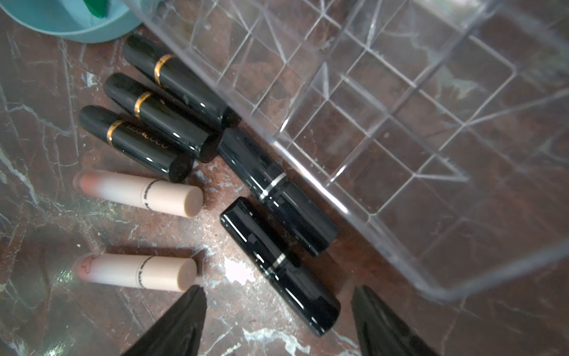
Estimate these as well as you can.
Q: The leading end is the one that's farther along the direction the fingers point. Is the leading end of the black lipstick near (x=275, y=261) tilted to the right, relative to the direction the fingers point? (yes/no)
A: no
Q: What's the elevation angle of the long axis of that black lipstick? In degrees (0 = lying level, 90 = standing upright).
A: 1°
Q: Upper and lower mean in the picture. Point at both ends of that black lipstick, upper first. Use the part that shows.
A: (x=229, y=206) and (x=331, y=327)
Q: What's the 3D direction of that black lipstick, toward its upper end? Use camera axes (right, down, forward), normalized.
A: (-0.70, -0.70, 0.13)
